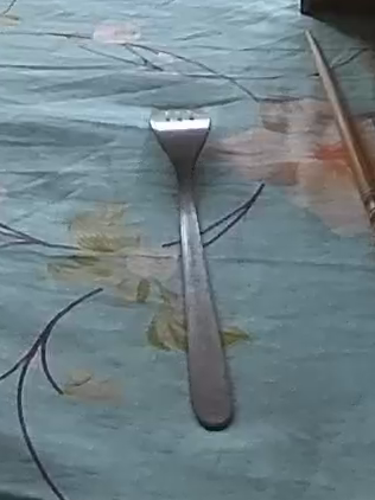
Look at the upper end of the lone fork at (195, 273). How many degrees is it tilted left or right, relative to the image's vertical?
left by 7°
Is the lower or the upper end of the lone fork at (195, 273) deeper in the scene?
upper
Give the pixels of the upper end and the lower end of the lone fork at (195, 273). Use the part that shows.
(178, 113) and (216, 431)
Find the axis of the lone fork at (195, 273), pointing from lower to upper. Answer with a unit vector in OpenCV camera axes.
x=-0.07, y=-0.69, z=0.72
